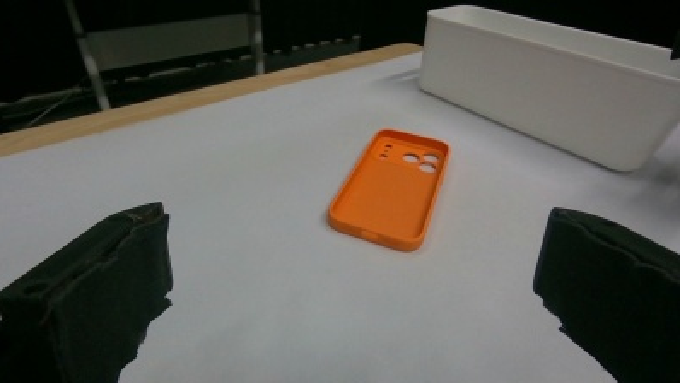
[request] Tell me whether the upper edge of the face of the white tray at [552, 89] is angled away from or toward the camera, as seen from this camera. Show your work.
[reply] Normal (right, down, forward): (-0.73, 0.40, -0.55)
Result: toward
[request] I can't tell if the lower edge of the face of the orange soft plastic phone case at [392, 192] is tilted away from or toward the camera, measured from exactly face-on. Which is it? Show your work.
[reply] Normal (right, down, forward): (0.08, -0.78, -0.61)
Result: toward
